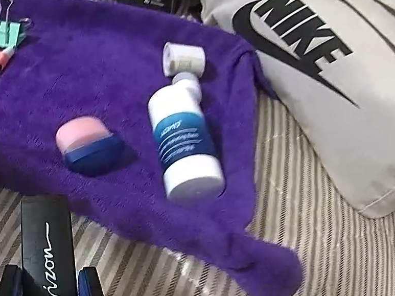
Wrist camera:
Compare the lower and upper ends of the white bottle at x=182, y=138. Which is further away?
Upper.

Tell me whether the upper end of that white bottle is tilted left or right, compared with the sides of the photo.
Left.

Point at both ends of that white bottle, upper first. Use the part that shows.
x=166, y=76 and x=194, y=201

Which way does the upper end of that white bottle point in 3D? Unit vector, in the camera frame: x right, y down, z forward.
[-0.19, -0.79, 0.59]

